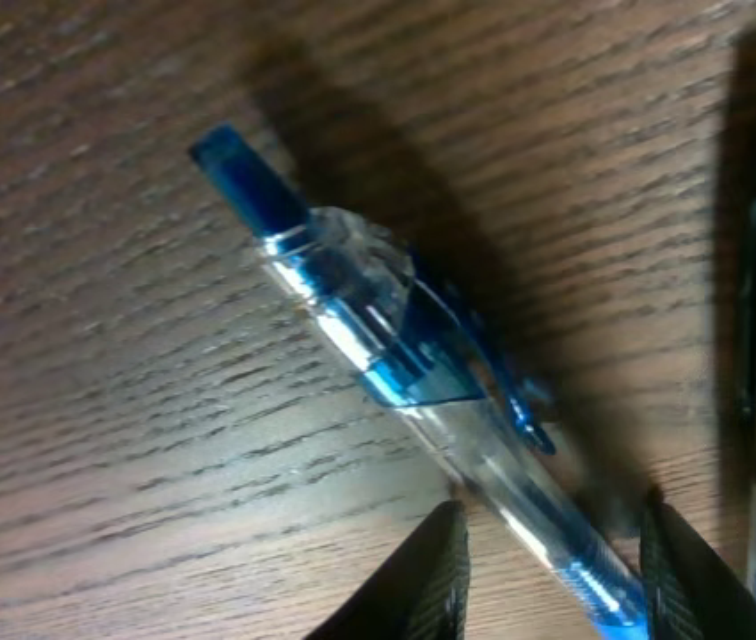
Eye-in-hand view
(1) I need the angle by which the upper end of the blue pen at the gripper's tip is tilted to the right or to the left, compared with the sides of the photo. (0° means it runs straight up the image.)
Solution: To the left by 39°.
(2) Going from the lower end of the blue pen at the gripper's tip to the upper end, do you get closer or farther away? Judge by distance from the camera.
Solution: Closer.
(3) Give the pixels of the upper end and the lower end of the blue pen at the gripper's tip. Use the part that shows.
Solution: <226, 122> and <647, 636>
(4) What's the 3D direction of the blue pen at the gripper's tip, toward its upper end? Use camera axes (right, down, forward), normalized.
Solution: [-0.57, -0.72, -0.39]
